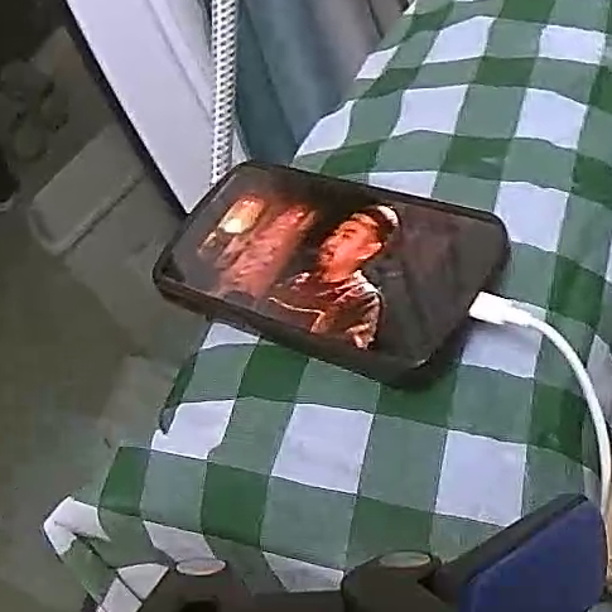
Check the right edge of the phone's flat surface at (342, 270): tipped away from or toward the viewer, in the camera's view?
toward

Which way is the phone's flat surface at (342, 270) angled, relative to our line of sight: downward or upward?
up

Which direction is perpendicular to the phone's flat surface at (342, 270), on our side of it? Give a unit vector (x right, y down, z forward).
[-0.39, -0.63, -0.67]

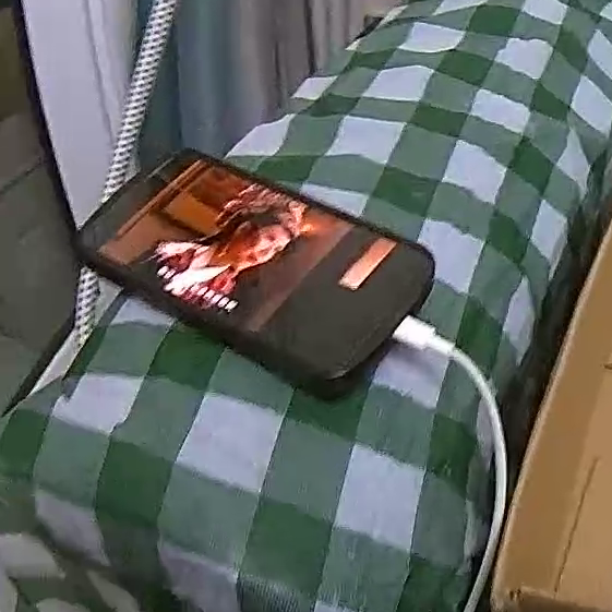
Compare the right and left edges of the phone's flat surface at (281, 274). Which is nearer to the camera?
right

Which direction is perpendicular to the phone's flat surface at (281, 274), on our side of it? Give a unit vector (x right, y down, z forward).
[-0.10, -0.70, -0.71]

